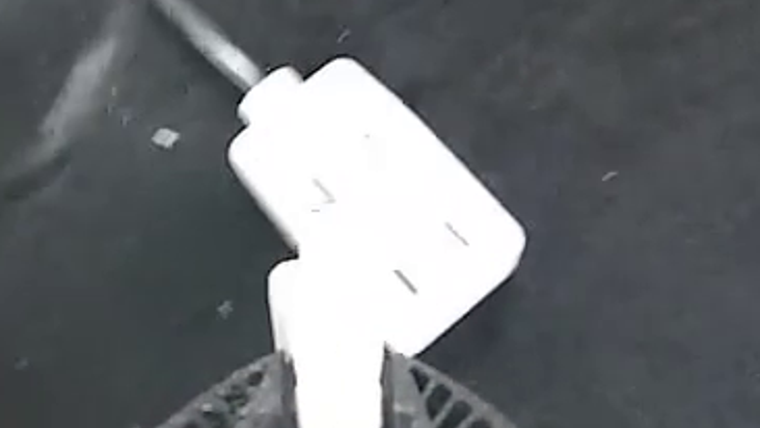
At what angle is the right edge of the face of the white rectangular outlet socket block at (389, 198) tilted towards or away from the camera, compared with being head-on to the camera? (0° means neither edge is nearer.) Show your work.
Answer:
Normal (right, down, forward): x=-0.02, y=-0.19, z=-0.98
Result: 1° towards the camera
